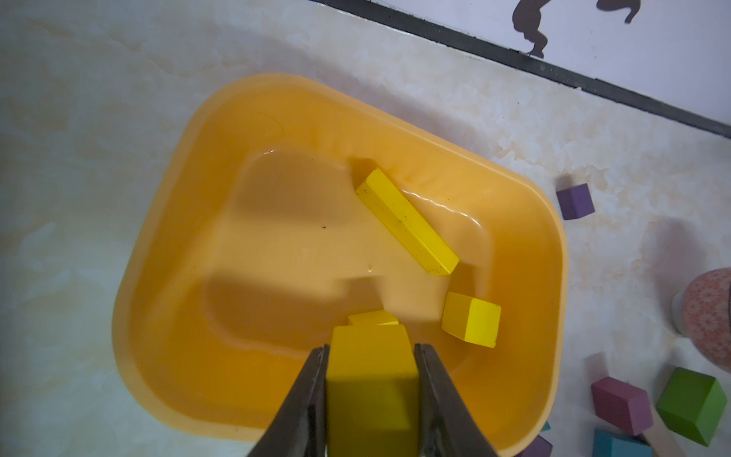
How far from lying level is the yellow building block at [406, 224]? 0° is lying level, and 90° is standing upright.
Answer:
2°.
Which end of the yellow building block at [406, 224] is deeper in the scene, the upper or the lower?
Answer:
Lower.
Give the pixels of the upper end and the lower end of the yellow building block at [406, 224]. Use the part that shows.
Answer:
[365, 179] and [451, 273]
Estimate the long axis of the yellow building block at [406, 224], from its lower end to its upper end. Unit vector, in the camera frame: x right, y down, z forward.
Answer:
(-0.70, -0.70, -0.11)
